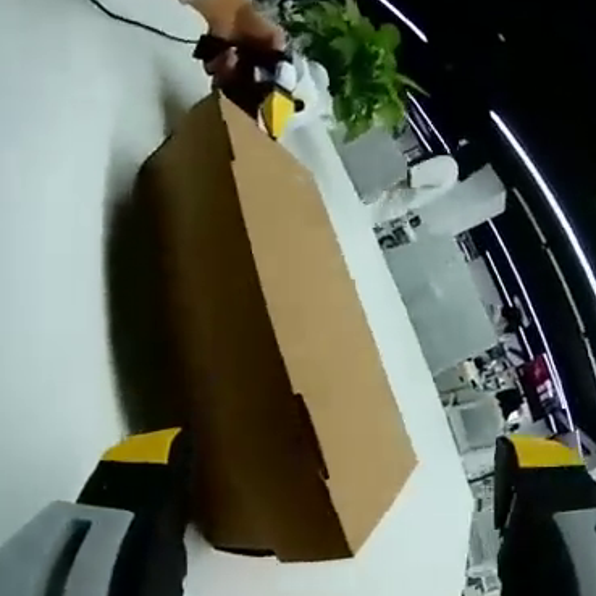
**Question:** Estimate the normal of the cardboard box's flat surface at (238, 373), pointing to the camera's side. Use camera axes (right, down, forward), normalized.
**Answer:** (-0.52, -0.19, -0.83)

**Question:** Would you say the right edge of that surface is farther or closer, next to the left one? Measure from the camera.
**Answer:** closer

